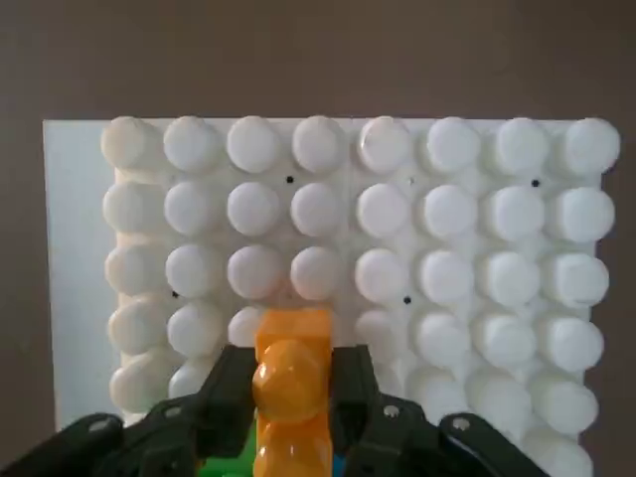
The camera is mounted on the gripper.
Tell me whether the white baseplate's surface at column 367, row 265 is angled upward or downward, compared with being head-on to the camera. Down
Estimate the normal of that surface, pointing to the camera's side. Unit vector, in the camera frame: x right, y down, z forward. x=-0.07, y=0.09, z=-0.99
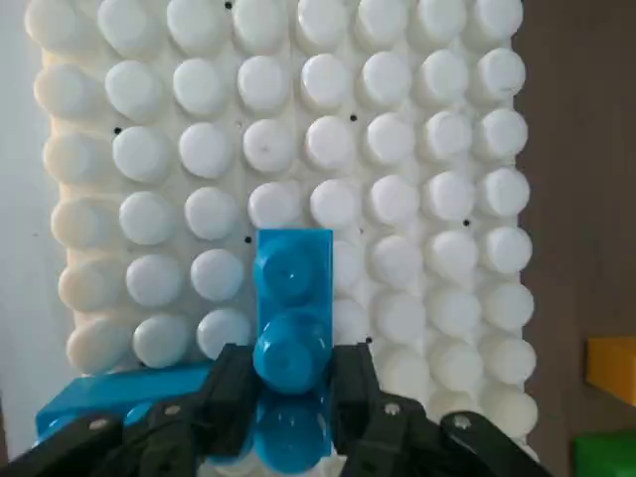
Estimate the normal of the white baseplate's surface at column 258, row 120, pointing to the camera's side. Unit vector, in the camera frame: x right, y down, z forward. x=0.09, y=0.05, z=-0.99
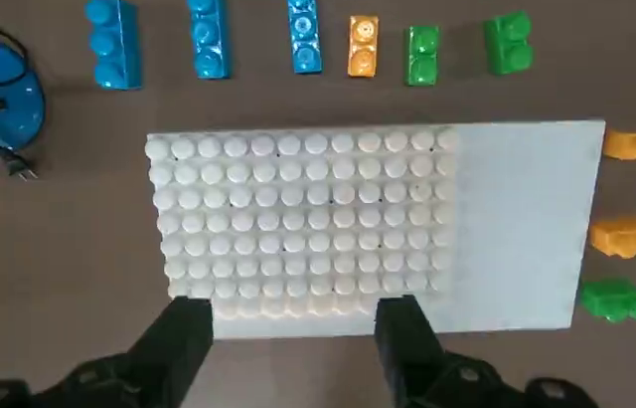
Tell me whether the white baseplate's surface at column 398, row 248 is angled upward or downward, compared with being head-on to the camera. Down
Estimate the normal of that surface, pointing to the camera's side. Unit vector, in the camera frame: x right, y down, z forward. x=0.06, y=0.31, z=-0.95
